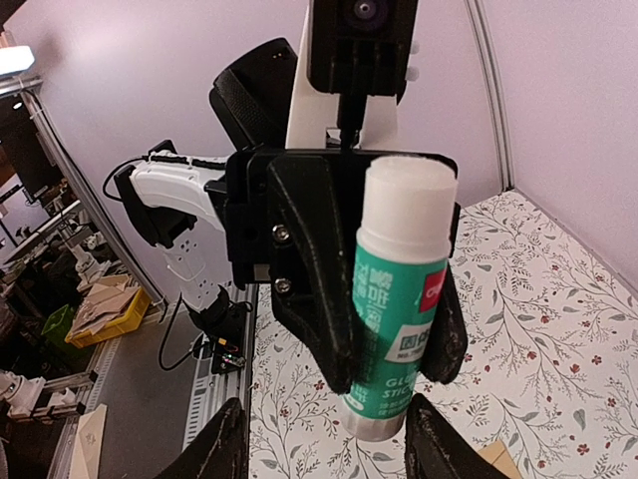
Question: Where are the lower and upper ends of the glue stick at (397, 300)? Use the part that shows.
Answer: (369, 441) and (416, 157)

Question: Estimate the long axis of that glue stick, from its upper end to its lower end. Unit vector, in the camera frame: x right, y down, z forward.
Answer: (-0.03, 0.93, 0.38)

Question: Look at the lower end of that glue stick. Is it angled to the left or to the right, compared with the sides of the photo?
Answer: left

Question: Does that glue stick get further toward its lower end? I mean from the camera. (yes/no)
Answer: yes

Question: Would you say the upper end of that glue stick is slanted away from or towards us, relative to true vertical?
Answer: away

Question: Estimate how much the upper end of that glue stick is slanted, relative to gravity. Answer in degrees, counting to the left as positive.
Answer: -23

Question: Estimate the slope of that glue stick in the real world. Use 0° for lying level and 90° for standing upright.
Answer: 65°

